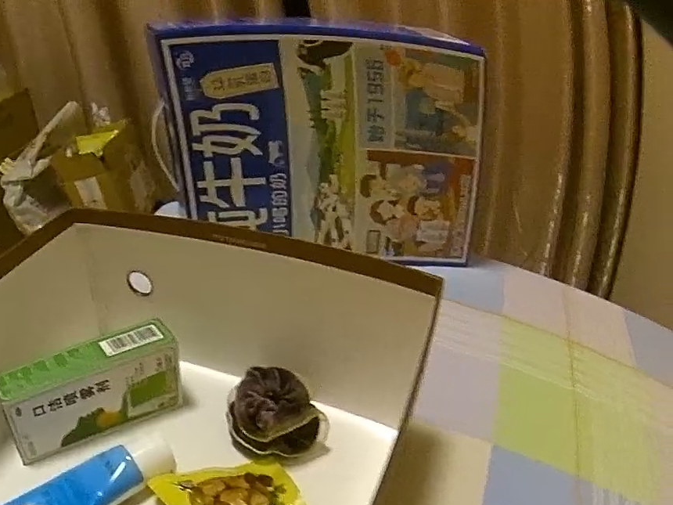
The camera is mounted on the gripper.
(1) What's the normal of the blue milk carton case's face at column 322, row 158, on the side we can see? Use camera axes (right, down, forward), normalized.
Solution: x=0.28, y=0.47, z=-0.84
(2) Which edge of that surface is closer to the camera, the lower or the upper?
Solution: the upper edge
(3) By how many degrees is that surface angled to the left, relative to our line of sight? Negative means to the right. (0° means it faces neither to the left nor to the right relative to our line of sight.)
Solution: -18
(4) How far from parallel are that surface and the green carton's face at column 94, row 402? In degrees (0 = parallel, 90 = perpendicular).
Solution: 22°
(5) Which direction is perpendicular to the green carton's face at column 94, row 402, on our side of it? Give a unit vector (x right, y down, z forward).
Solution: x=0.62, y=0.41, z=-0.67
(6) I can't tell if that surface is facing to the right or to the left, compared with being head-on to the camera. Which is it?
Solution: to the right
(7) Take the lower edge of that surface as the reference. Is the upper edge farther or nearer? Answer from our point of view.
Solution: nearer
